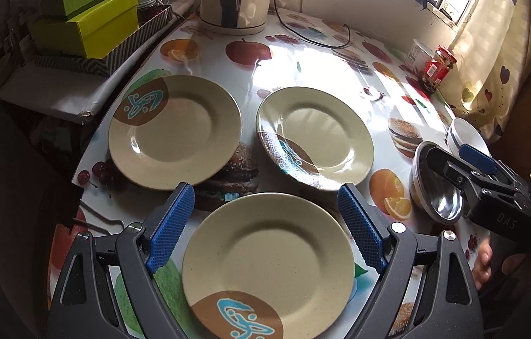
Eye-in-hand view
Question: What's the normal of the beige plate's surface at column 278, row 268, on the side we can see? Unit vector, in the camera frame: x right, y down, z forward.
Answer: (0.19, -0.41, -0.89)

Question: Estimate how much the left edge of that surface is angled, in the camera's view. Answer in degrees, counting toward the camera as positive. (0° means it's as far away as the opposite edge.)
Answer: 14

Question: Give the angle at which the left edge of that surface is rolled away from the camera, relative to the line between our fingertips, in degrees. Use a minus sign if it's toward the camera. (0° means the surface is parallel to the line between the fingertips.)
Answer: -10

